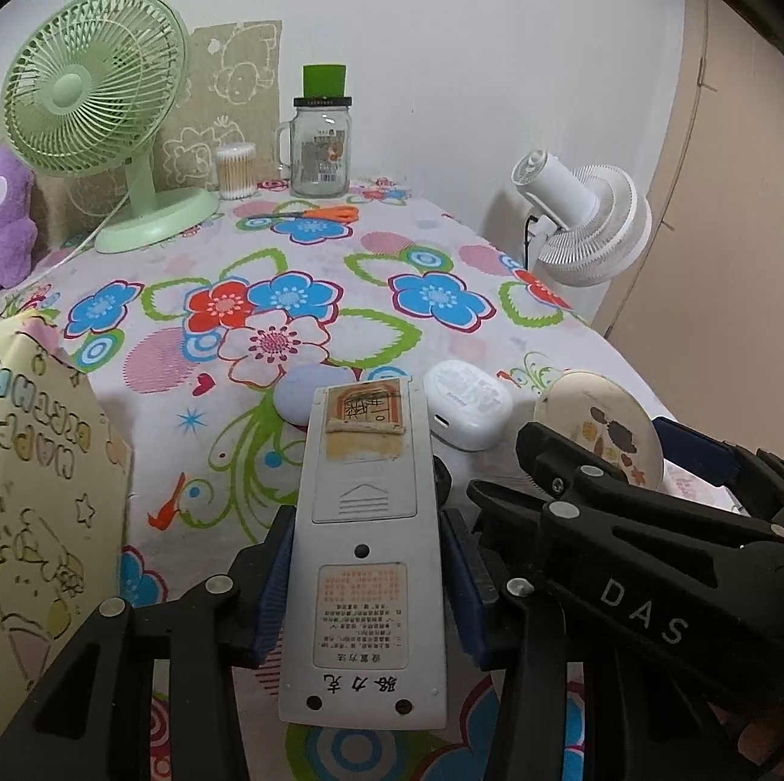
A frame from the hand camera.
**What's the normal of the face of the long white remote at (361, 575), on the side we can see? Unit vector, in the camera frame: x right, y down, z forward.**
x=-0.15, y=-0.70, z=-0.70

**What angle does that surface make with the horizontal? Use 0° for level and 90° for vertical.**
15 degrees

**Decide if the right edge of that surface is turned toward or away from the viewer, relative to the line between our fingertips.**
toward

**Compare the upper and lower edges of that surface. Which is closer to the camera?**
lower

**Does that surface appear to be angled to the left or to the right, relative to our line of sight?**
left

